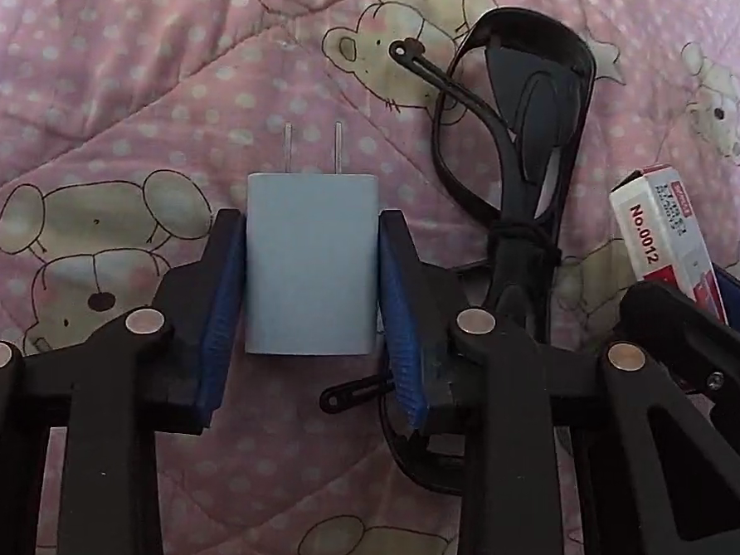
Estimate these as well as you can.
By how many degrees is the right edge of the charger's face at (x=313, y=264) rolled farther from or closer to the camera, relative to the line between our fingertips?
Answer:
Closer by 2 degrees.
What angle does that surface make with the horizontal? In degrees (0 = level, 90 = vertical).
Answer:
13 degrees.
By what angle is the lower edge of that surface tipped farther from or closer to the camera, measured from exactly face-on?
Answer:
Farther by 2 degrees.
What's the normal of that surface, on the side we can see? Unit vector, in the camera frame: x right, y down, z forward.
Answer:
(0.10, 0.07, -0.99)
